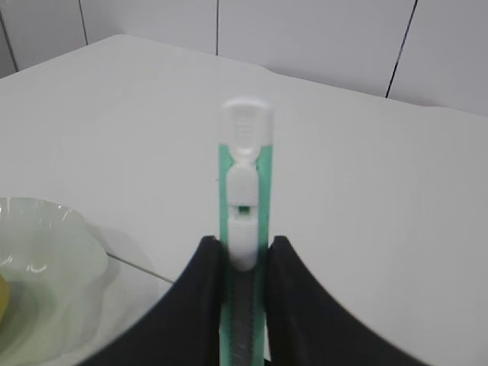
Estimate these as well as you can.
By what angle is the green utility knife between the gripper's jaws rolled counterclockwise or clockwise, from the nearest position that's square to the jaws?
CW by 1°
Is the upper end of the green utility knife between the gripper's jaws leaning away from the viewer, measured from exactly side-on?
No
